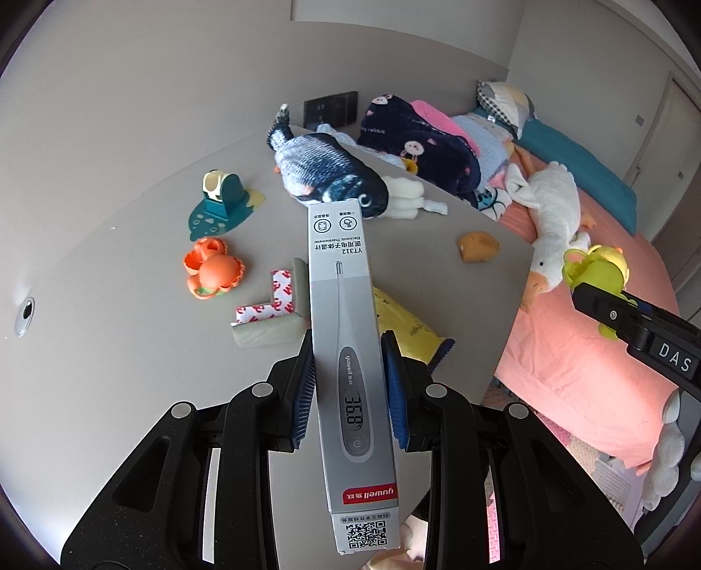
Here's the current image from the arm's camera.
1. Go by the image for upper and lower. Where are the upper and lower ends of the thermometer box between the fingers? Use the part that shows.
(x=332, y=201) and (x=371, y=551)
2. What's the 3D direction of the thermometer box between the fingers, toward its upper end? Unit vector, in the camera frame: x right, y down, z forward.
x=-0.11, y=-0.90, z=0.41
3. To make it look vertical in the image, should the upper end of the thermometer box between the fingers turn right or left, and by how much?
turn it right by 6 degrees
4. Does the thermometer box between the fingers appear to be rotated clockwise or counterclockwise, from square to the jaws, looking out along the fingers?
counterclockwise
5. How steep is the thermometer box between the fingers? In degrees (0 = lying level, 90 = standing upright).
10 degrees
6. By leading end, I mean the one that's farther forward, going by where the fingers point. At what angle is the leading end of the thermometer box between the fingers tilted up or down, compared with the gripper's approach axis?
up by 49 degrees
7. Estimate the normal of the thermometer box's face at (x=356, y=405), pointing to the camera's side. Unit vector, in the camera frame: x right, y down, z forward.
x=-0.01, y=-0.42, z=-0.91
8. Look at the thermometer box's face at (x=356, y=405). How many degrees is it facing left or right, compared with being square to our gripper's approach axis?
left by 2 degrees
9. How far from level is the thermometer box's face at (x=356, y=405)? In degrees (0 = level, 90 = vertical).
12 degrees
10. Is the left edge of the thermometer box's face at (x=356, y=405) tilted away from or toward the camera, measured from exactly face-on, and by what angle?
0 degrees
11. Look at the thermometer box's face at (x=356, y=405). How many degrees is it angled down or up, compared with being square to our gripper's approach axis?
up by 41 degrees
